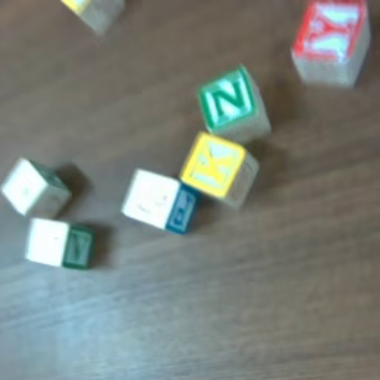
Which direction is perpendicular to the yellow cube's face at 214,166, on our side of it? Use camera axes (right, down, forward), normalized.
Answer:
[-0.35, -0.17, -0.92]
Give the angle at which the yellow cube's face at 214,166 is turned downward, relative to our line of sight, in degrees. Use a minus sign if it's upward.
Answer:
-13
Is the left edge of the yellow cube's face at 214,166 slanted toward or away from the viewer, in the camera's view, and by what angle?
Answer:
18 degrees away
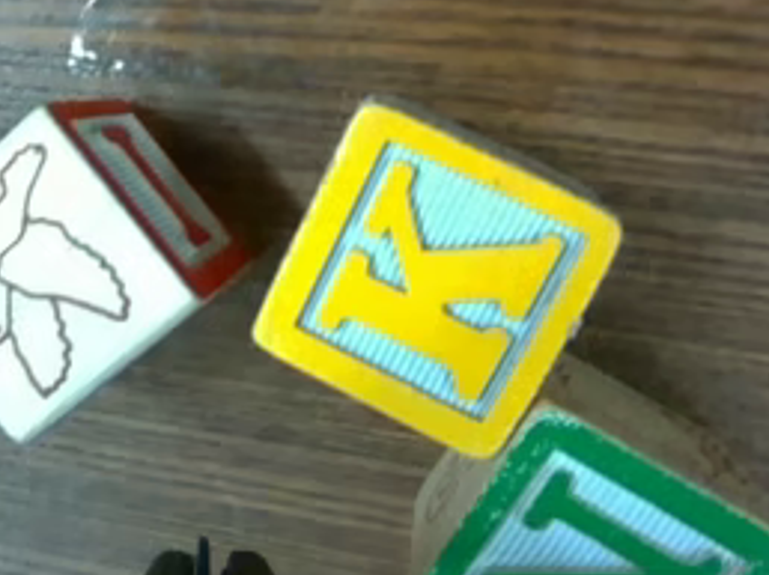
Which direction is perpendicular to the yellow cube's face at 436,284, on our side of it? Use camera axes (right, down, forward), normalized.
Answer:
[-0.08, 0.21, -0.97]
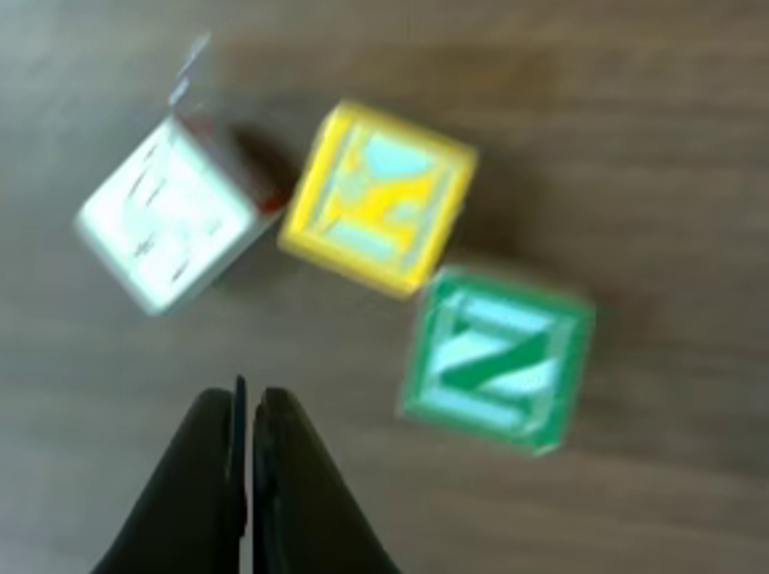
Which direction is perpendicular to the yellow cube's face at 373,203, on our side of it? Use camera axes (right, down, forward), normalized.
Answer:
[-0.13, 0.20, -0.97]
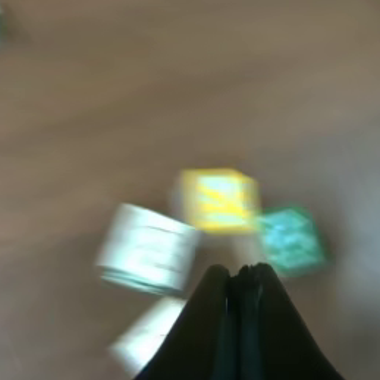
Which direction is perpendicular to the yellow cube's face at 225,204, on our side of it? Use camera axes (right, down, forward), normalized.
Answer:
[0.23, -0.32, -0.92]
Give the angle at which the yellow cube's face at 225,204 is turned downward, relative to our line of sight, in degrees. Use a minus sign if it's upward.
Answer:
-18
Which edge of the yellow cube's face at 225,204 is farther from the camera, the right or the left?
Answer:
right
